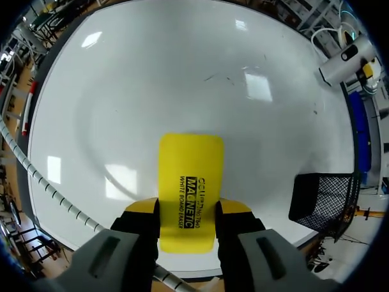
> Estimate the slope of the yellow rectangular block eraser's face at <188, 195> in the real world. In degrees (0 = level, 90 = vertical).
4°.
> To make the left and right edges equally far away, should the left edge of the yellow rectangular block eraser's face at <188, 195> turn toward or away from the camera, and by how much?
Turn it away from the camera by 4°.
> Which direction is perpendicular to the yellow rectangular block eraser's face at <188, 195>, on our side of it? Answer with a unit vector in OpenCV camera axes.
(0.11, -0.04, -0.99)
